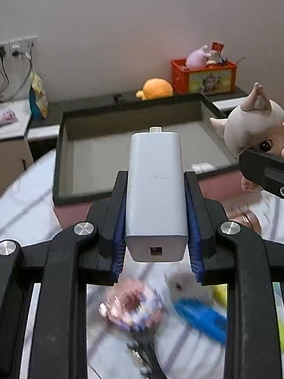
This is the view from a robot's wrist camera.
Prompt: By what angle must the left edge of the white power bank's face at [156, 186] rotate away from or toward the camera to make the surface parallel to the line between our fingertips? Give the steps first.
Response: Normal (right, down, forward): x=-0.06, y=-0.53, z=-0.84
Line between the fingertips: x=1.00, y=0.01, z=-0.03
Result: Turn it toward the camera by 2°

